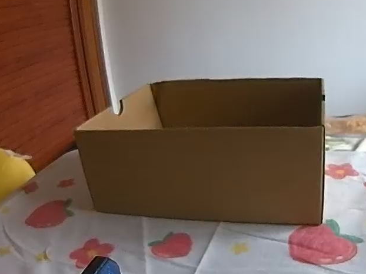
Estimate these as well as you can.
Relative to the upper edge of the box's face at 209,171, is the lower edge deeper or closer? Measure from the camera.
deeper
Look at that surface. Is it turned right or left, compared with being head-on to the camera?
left
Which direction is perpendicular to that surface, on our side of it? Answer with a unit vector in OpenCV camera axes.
(-0.33, 0.41, -0.85)
